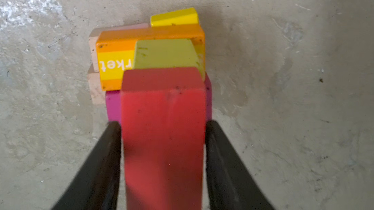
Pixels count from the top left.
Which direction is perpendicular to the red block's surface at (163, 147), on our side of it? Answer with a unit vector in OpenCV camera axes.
[0.14, 0.53, -0.84]

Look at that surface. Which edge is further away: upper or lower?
lower

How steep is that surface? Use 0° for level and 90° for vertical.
6°

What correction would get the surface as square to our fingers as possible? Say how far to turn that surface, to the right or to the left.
turn it left by 2°

